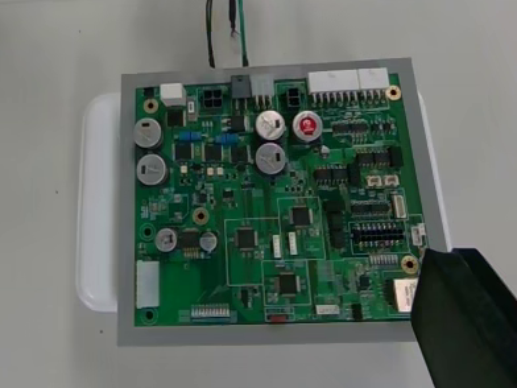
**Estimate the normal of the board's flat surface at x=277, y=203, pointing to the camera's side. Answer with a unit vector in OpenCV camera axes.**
x=0.02, y=-0.01, z=-1.00

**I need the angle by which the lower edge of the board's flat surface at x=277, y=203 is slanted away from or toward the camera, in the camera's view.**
0°

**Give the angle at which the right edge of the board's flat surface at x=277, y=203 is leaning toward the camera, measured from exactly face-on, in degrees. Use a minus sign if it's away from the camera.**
-3

